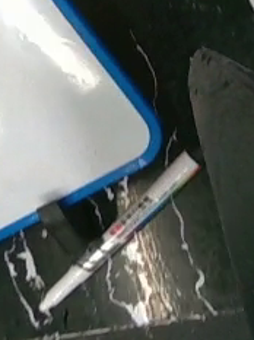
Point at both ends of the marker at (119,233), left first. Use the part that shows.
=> (40,310) and (193,160)
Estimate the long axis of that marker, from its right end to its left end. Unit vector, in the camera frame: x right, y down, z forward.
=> [-0.67, 0.66, 0.33]
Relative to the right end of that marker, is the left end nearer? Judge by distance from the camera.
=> nope
